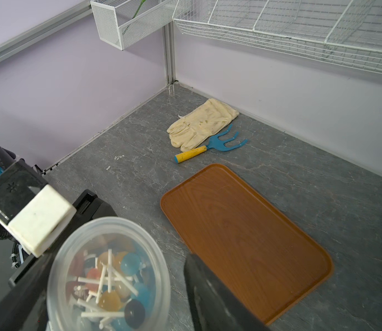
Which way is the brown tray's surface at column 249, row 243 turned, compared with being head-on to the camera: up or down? Up
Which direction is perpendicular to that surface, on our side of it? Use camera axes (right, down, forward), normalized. [0.02, -0.60, -0.80]
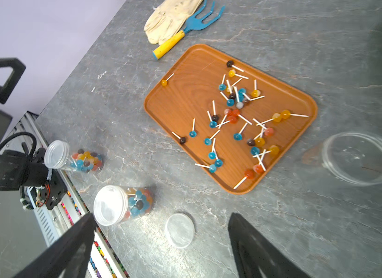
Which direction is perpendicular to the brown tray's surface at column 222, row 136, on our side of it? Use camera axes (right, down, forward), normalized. [-0.18, -0.30, -0.94]
